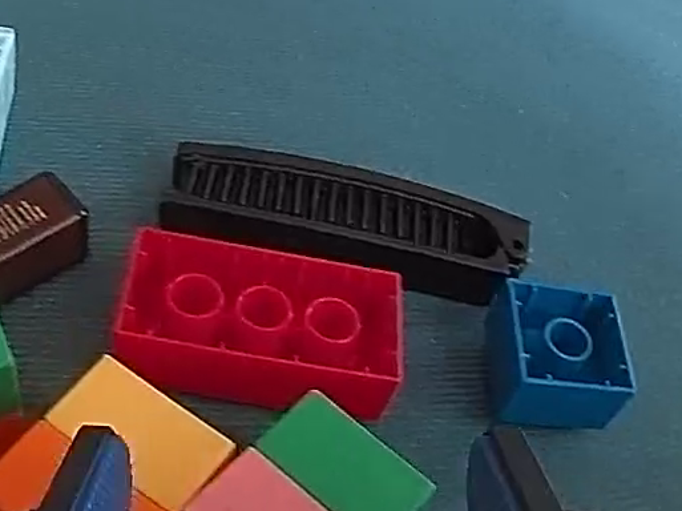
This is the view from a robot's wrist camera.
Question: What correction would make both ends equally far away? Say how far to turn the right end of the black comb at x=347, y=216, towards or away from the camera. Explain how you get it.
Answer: Ends: right x=527, y=262; left x=167, y=172
Axis, left to right (right, down, forward): (0.97, 0.24, 0.10)
Result: Turn it towards the camera by 6°.

